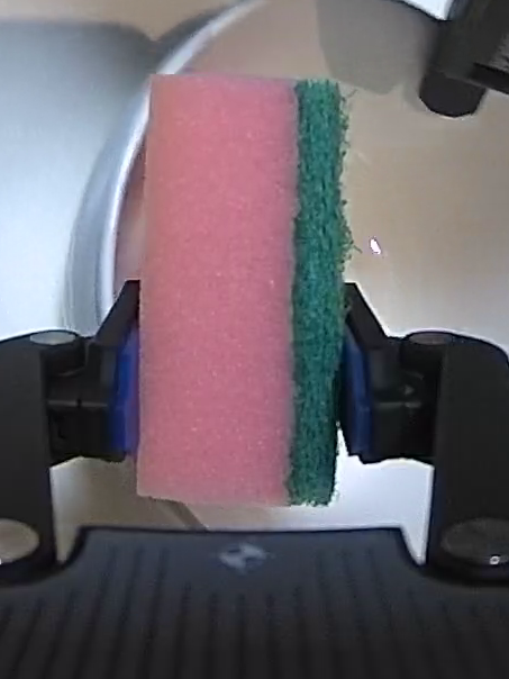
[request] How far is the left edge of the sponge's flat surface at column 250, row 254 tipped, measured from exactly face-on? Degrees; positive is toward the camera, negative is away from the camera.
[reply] -3
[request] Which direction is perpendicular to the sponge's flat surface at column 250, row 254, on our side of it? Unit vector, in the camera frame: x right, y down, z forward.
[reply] [-0.04, 0.11, -0.99]
